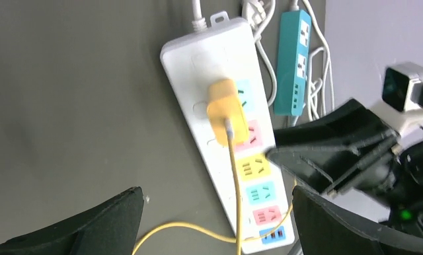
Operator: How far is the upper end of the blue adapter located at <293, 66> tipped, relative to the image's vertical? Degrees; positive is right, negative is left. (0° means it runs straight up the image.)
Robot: 3
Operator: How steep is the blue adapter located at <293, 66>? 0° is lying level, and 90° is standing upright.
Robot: 2 degrees.
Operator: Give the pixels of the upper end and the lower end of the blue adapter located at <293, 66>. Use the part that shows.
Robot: <295, 10> and <290, 115>
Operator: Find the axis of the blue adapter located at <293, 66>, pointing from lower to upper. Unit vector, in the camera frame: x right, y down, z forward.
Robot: (0.00, -1.00, -0.09)
